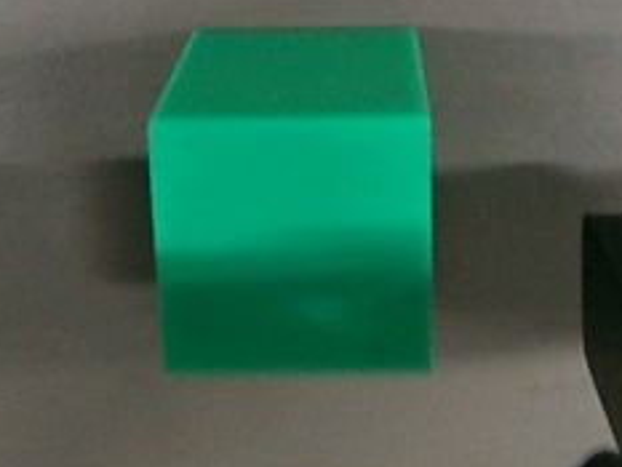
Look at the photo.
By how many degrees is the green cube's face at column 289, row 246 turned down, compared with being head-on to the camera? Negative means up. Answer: 27
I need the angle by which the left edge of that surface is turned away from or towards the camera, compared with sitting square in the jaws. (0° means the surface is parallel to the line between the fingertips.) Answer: Away by 3°.
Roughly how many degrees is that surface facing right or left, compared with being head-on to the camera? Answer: Left by 6°.
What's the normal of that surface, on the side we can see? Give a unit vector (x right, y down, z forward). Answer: [-0.07, 0.45, -0.89]
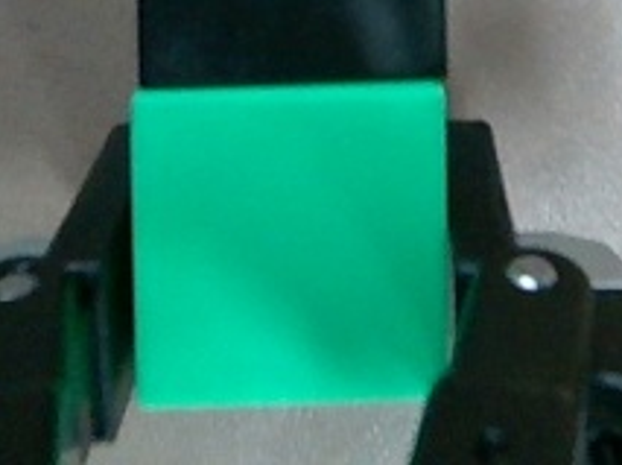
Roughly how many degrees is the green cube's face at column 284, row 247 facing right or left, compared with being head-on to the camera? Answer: Left by 2°.
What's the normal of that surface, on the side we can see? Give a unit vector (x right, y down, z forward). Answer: [-0.01, 0.36, -0.93]
